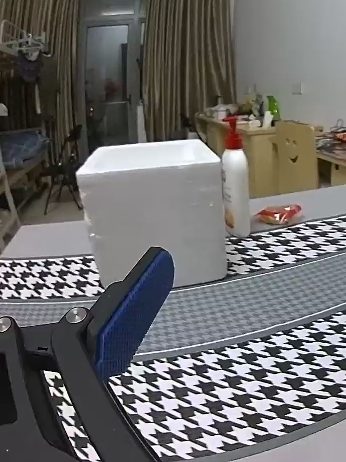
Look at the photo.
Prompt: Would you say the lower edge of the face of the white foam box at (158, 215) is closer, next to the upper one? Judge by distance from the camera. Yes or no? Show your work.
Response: Normal (right, down, forward): (0.08, 0.41, -0.91)
Result: No

